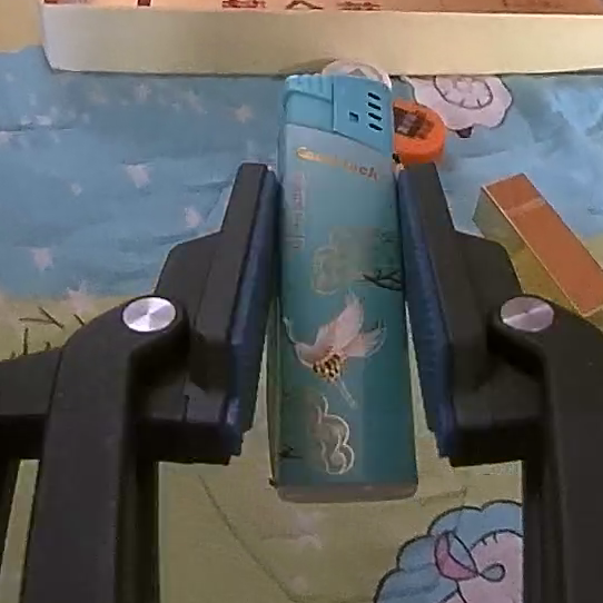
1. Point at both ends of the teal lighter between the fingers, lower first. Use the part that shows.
<342, 502> and <338, 71>
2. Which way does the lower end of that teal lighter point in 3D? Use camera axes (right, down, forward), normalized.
x=-0.02, y=0.97, z=-0.26
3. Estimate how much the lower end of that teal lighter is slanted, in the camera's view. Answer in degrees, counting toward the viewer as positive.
18
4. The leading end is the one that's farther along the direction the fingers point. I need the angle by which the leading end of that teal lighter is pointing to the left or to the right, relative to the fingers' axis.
0 degrees
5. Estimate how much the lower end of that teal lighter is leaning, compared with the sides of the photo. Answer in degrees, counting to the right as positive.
1
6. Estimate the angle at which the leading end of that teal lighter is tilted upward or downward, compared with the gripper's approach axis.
35 degrees upward
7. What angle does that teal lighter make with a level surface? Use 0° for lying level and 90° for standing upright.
17 degrees
